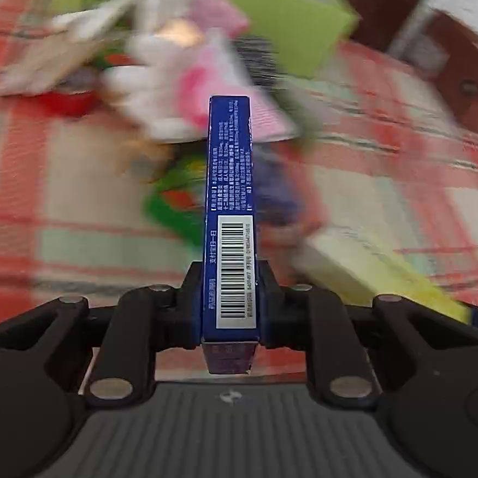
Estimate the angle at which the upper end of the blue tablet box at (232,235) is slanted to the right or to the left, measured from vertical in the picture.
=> right by 2°
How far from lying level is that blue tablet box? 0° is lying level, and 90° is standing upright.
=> 4°
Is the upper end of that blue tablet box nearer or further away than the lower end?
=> further away
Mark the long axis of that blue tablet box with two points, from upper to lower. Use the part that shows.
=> (237,96) and (226,373)
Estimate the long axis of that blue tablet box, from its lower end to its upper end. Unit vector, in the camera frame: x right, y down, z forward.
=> (0.03, -0.88, 0.47)
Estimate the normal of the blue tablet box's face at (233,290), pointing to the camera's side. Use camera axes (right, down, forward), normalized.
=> (0.02, -0.53, -0.85)
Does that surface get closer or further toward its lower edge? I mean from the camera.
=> closer
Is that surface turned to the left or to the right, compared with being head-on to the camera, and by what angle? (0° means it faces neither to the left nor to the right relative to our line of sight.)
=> right by 1°
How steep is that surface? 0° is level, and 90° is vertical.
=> 23°
